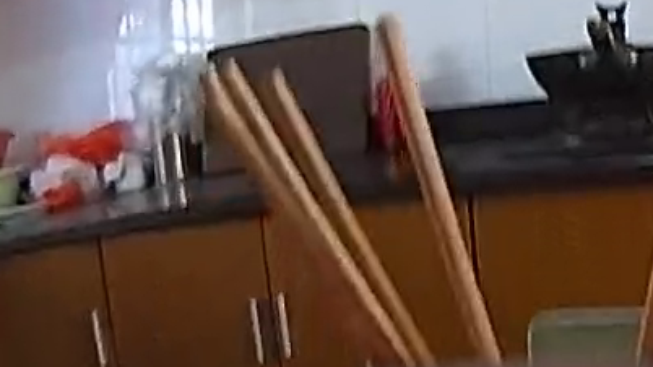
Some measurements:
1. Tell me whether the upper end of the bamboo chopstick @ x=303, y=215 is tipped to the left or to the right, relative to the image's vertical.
left
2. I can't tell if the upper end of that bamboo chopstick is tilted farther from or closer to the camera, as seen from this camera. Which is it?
closer
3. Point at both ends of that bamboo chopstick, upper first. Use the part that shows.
x=210, y=67 and x=402, y=362
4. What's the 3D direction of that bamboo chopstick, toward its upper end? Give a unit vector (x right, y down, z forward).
[-0.53, -0.81, -0.25]
